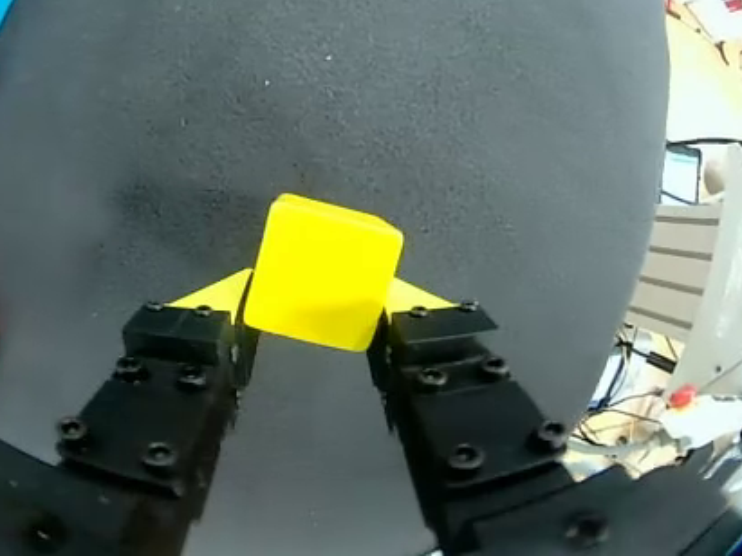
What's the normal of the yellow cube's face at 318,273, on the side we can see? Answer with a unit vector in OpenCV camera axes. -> [0.14, 0.27, -0.95]
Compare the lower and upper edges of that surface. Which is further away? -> Lower.
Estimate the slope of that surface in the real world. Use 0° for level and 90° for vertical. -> 4 degrees.
